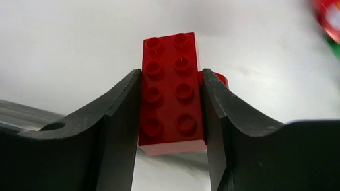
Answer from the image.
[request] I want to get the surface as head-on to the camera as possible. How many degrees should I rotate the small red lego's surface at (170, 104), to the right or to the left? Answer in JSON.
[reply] {"turn": "right", "degrees": 11}
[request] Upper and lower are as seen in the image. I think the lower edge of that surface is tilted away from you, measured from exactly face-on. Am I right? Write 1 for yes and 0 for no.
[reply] 0
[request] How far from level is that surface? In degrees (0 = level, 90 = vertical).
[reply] 59 degrees
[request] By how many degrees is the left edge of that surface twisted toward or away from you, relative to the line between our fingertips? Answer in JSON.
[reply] {"direction": "away", "degrees": 7}
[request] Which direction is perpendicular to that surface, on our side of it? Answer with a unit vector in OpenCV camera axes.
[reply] (-0.17, -0.54, -0.82)
